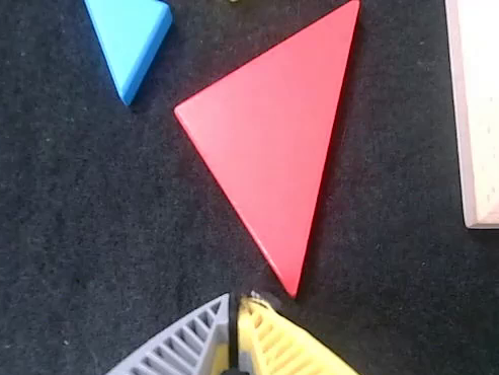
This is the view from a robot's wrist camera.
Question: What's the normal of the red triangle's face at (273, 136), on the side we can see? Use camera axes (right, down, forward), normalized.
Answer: (-0.04, -0.23, -0.97)

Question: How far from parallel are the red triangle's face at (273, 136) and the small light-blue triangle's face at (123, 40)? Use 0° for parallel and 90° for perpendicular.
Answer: 4°

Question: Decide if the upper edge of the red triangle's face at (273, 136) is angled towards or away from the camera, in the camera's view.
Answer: away

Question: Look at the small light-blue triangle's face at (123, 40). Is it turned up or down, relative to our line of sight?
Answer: up

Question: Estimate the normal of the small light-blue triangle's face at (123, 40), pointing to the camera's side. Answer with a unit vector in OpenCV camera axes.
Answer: (-0.05, -0.16, -0.99)

